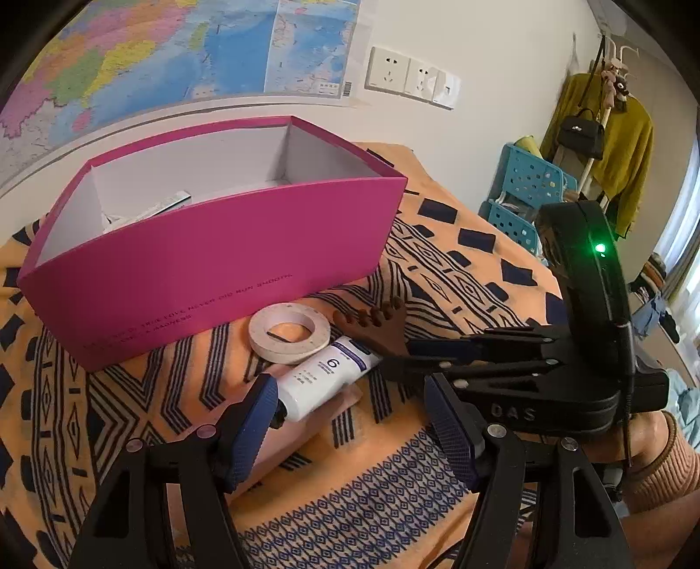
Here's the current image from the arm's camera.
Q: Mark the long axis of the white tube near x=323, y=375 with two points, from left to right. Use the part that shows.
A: x=277, y=407 and x=369, y=343
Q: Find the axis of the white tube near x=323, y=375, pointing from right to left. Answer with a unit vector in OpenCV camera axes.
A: [-0.51, 0.15, -0.85]
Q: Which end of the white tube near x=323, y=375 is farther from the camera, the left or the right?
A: the right end
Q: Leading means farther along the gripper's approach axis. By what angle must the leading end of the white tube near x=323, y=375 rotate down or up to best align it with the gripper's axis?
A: 0 degrees
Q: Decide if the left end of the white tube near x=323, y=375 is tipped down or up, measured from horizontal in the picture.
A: down
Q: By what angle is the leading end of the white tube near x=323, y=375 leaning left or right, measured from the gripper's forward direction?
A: right by 31 degrees
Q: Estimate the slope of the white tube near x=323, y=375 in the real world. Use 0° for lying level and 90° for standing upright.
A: 22 degrees
